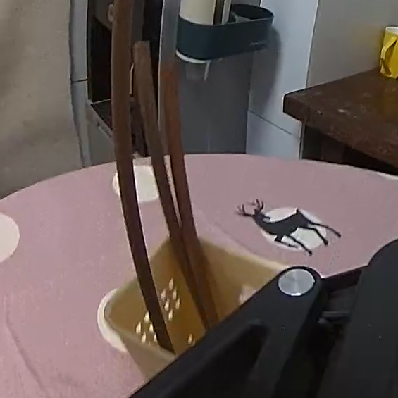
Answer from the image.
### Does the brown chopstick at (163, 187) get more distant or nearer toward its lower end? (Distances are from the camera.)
More distant

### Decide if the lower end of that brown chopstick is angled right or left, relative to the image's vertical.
Right

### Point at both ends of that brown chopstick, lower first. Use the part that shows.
(209, 328) and (141, 41)

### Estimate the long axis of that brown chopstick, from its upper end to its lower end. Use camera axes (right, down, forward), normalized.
(0.19, 0.93, 0.31)

